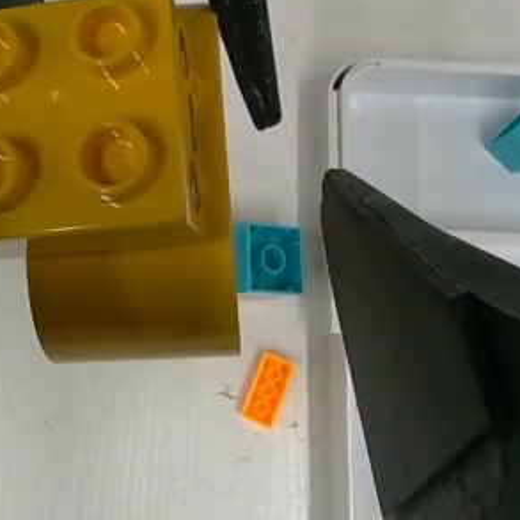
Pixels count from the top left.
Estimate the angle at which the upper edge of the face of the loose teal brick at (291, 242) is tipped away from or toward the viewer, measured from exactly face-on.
2 deg away from the viewer.
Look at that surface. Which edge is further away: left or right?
The right edge.
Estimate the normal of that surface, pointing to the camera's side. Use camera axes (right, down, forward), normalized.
[0.42, -0.01, -0.91]
